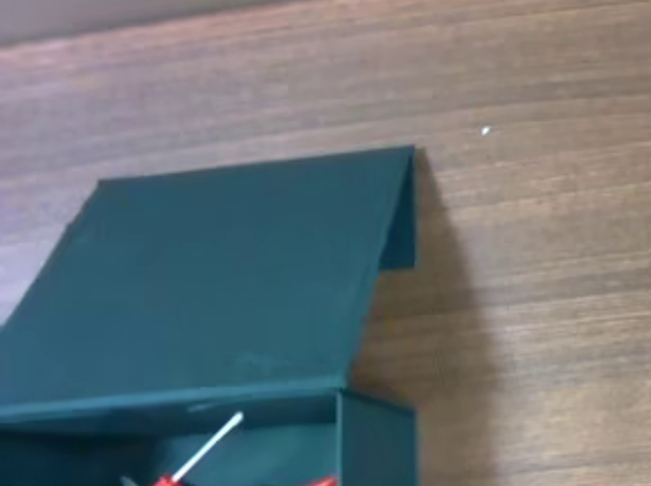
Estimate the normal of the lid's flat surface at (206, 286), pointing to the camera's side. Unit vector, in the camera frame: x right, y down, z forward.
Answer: [-0.42, -0.70, -0.58]
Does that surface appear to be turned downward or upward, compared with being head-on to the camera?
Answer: upward
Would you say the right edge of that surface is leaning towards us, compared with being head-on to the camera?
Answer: yes
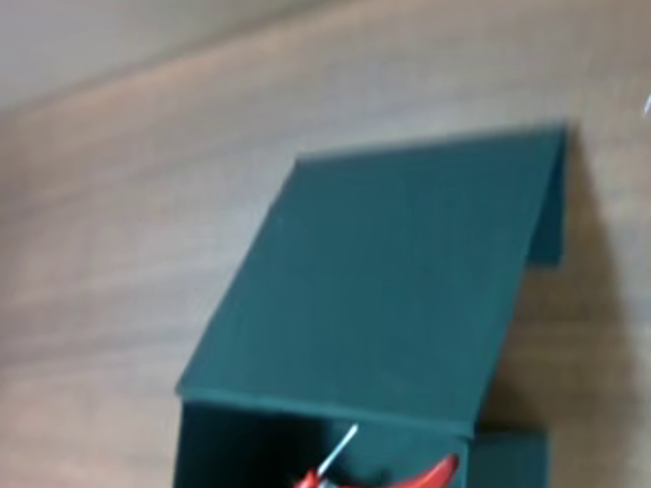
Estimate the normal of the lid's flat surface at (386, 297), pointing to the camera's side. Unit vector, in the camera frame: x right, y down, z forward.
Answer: [-0.58, -0.58, -0.57]
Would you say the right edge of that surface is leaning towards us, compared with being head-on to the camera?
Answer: yes
